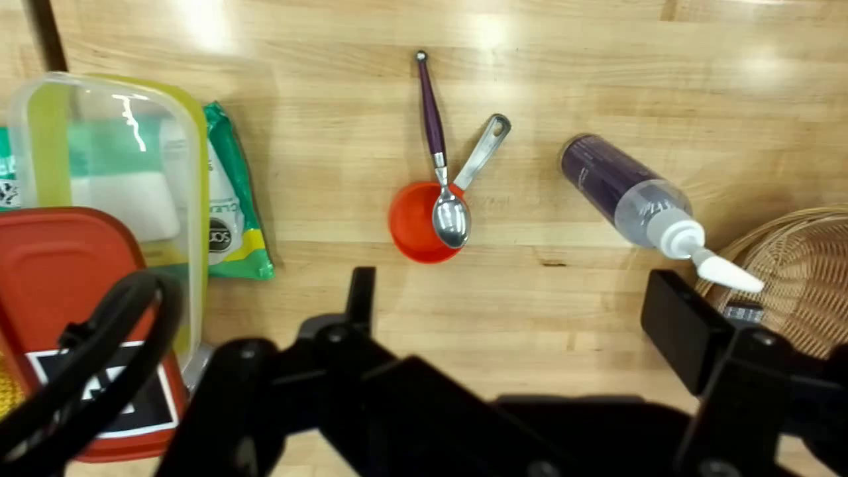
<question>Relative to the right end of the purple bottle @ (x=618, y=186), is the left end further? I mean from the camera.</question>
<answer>Yes</answer>
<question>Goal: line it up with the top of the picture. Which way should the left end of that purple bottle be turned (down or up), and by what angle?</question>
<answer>Turn it 39° down</answer>
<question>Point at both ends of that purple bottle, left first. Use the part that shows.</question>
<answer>(x=566, y=144) and (x=673, y=230)</answer>
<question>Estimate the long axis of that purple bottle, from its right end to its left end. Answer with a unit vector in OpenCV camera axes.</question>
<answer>(-0.10, -0.46, 0.88)</answer>
